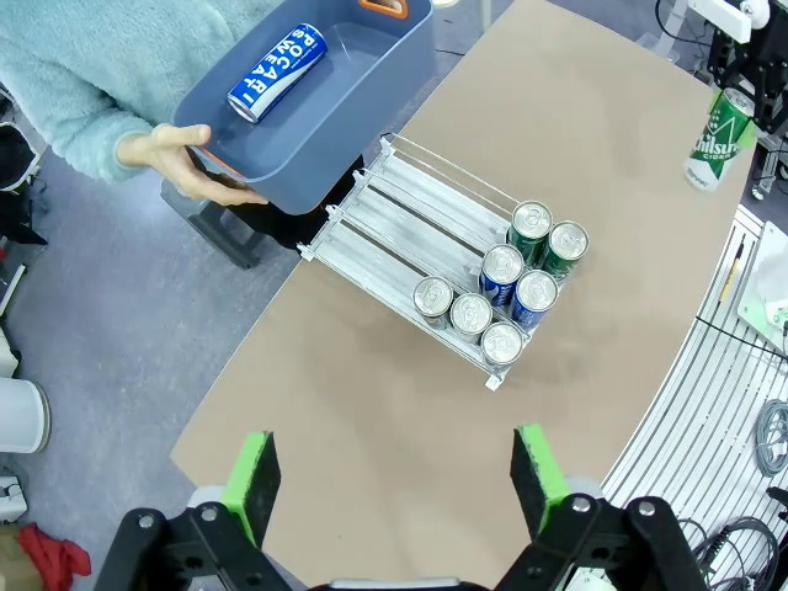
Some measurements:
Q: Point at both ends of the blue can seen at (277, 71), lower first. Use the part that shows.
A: (239, 113) and (317, 31)
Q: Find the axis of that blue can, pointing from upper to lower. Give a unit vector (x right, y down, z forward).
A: x=-0.59, y=0.81, z=-0.09
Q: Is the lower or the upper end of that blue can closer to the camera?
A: Lower.
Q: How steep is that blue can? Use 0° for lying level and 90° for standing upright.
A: 0°.
